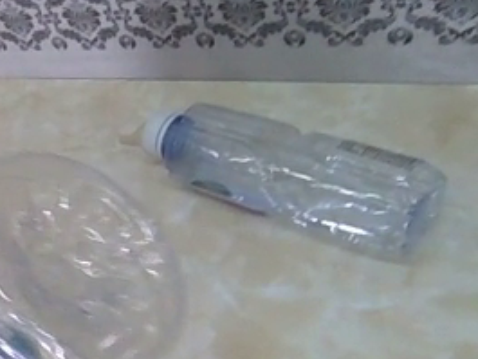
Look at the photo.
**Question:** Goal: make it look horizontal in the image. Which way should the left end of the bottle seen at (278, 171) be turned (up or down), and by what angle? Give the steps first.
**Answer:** Ends: left (144, 127); right (432, 222)
Result: Turn it down by 18°.

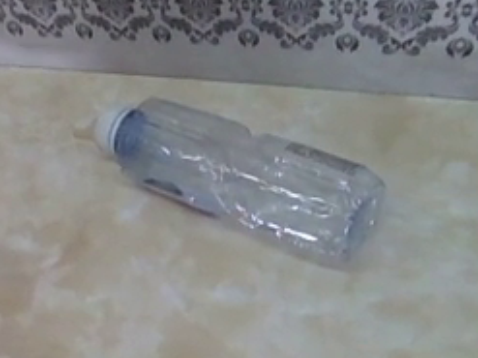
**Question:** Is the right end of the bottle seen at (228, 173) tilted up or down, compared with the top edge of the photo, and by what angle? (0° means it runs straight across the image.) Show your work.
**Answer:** Ends: right (370, 231); left (98, 120)
Result: Down by 22°.

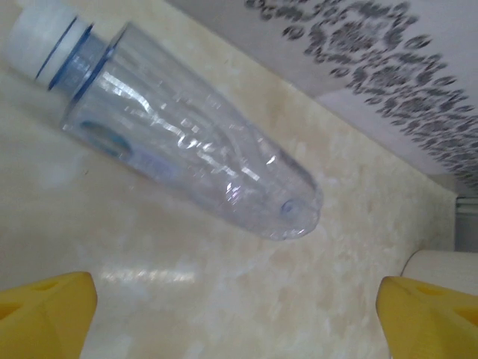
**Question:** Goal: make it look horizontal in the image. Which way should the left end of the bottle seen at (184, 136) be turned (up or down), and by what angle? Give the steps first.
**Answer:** Ends: left (15, 22); right (316, 225)
Result: Turn it down by 34°.

